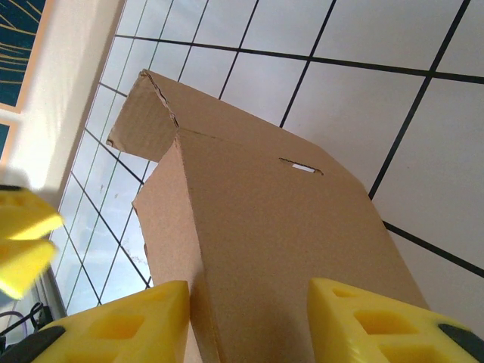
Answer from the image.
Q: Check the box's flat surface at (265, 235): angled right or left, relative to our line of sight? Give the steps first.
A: Normal (right, down, forward): x=0.62, y=-0.52, z=-0.59
Result: right
